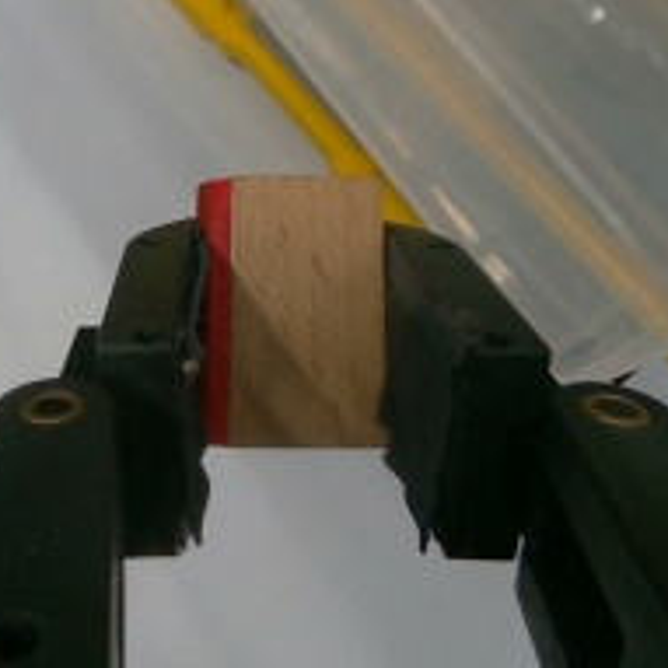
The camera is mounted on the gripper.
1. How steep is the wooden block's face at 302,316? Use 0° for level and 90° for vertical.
12°.
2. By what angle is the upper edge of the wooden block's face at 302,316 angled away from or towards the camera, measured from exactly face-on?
Away by 5°.
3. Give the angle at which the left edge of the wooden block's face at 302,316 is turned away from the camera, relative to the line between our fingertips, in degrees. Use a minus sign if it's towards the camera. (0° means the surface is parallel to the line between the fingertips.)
4
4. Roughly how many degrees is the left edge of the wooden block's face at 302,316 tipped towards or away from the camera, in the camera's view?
Towards by 4°.
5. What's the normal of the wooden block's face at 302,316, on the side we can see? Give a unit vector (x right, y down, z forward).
[0.10, -0.06, -0.99]
